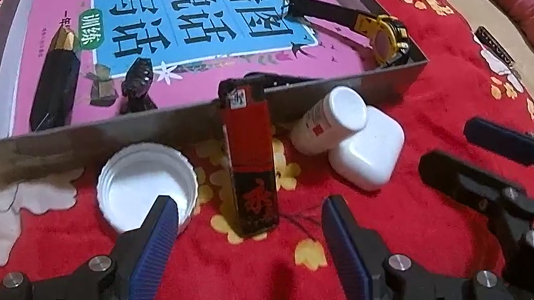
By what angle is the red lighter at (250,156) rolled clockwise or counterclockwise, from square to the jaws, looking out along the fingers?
Counterclockwise by 6 degrees
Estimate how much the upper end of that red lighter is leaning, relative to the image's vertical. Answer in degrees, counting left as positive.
6
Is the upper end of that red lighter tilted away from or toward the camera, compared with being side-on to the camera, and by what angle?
Toward by 18 degrees
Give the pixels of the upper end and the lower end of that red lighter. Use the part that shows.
(242,77) and (259,235)
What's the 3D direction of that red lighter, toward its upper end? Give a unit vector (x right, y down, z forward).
(-0.09, -0.96, -0.27)
